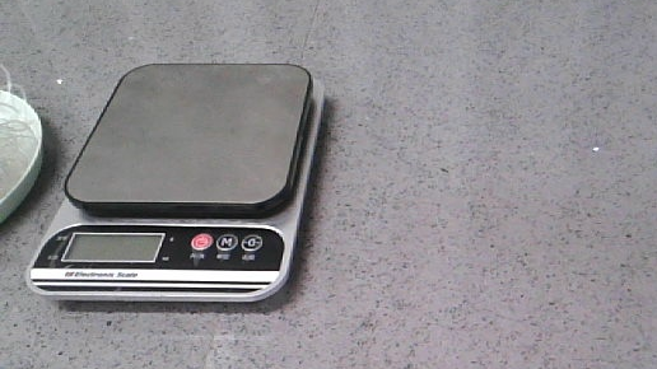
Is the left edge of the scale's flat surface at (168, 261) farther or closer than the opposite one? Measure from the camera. farther
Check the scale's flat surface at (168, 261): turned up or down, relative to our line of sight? up
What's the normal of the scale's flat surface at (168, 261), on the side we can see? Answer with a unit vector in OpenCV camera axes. [-0.13, -0.64, -0.76]
